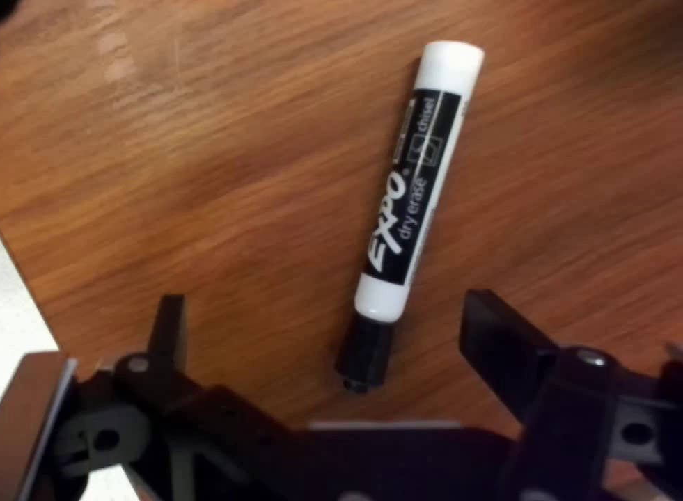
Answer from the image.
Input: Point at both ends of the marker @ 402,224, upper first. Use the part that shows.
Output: 453,41 and 355,391
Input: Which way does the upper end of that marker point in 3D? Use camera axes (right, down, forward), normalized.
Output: x=0.24, y=-0.96, z=-0.16
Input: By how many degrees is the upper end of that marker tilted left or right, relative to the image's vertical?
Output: Right by 16°.
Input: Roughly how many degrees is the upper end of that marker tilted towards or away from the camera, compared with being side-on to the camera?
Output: Towards by 5°.
